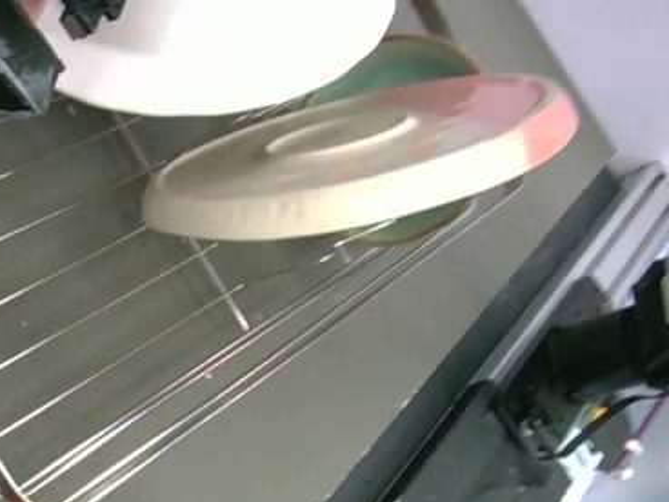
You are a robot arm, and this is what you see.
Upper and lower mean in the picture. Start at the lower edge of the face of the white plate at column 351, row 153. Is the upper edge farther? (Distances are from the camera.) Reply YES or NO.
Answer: YES
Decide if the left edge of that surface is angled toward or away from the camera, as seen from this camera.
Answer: Away
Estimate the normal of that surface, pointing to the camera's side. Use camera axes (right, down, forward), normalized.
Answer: (-0.14, -0.93, -0.34)
